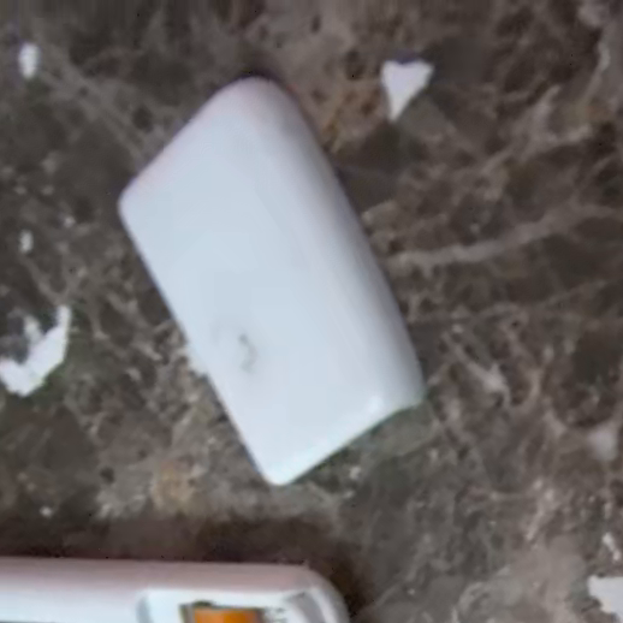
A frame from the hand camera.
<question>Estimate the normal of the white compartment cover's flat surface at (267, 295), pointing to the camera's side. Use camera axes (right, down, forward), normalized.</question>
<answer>(-0.56, 0.01, -0.83)</answer>
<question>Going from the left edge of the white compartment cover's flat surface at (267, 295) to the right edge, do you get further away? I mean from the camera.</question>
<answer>No</answer>
